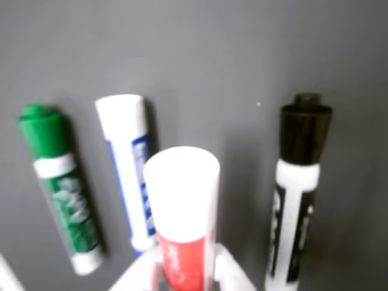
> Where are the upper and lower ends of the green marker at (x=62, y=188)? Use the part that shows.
(x=33, y=104) and (x=92, y=271)
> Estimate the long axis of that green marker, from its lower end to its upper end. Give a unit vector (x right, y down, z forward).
(-0.04, -0.92, -0.40)
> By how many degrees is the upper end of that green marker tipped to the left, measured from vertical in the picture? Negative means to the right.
20
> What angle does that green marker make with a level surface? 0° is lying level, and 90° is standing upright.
1°.
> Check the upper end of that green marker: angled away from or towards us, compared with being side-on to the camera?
Towards us.
